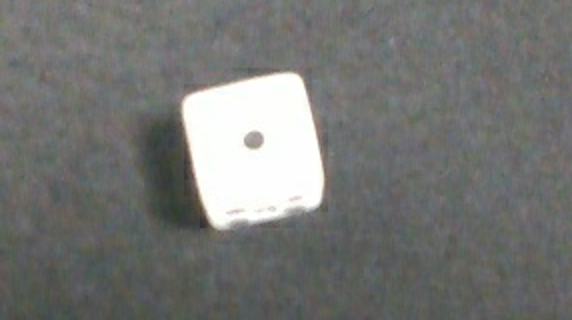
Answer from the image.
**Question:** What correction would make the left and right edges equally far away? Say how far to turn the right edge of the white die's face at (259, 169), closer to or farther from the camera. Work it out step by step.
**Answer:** Normal (right, down, forward): (-0.05, -0.20, -0.98)
Result: Turn it 4 degrees farther from the camera.

